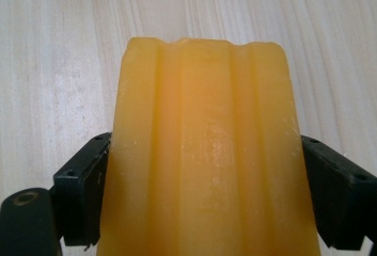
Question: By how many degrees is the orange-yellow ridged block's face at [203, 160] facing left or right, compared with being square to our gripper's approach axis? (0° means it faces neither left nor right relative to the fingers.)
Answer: 0 deg

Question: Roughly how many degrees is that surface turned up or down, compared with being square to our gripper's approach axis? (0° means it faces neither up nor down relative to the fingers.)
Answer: 34 deg up

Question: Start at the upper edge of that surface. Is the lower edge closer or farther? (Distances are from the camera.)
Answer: closer

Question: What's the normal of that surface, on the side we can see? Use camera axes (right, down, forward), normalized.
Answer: x=0.05, y=-0.28, z=-0.96

